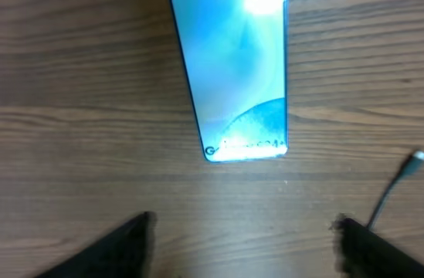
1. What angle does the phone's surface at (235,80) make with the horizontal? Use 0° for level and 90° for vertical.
3°
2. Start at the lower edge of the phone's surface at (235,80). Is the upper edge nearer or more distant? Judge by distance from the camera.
nearer
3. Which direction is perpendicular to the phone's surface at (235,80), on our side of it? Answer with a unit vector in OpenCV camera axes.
[-0.07, 0.57, -0.82]
